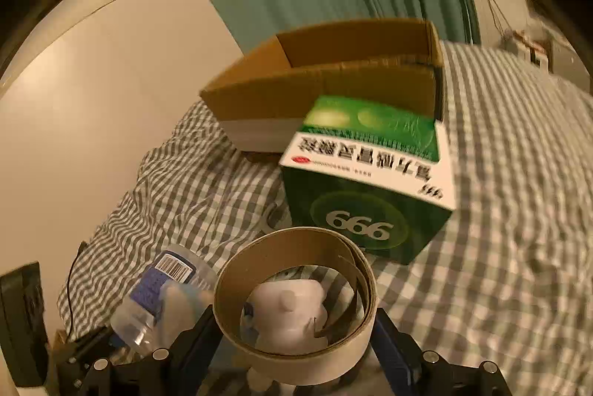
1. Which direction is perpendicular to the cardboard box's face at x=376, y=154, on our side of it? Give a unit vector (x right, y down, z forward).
(-0.12, -0.57, -0.81)
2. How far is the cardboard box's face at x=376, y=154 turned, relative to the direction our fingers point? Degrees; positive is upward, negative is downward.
37
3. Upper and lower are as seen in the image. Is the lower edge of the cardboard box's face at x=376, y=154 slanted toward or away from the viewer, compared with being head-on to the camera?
toward
